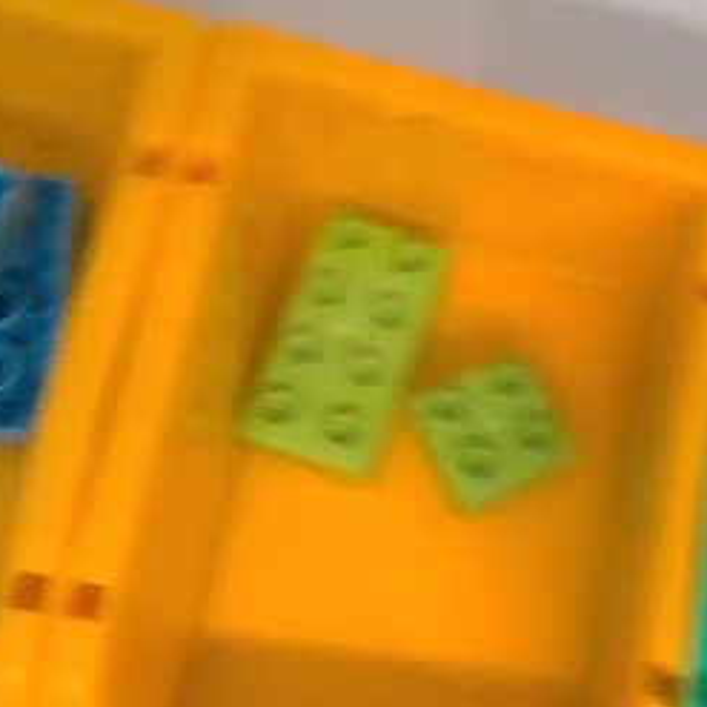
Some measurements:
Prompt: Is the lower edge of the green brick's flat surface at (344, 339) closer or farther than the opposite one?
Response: closer

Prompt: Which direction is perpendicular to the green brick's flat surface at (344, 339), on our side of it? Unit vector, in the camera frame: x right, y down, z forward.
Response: x=-0.03, y=-0.23, z=-0.97

